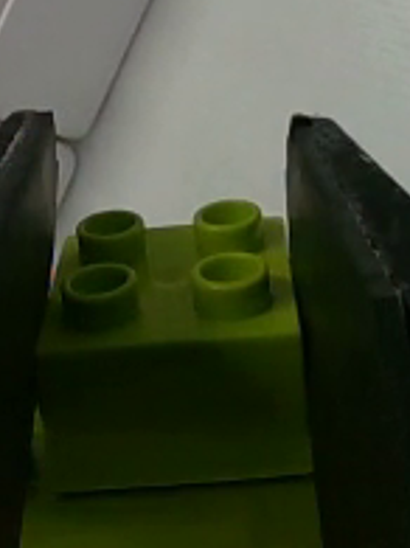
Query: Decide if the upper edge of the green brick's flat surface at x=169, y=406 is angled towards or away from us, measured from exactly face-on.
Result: Towards.
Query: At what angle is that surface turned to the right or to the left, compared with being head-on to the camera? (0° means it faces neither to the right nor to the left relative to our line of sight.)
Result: 0°.
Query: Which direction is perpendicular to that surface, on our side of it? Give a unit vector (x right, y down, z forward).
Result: (0.03, 0.48, -0.88)
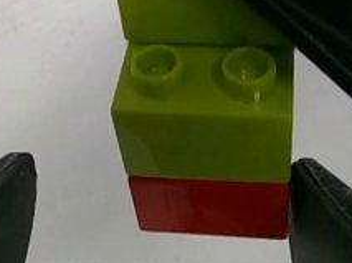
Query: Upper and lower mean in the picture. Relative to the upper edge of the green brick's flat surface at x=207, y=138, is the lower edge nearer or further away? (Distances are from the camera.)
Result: Further away.
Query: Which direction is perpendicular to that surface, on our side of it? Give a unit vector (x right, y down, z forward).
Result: (-0.11, 0.76, -0.64)
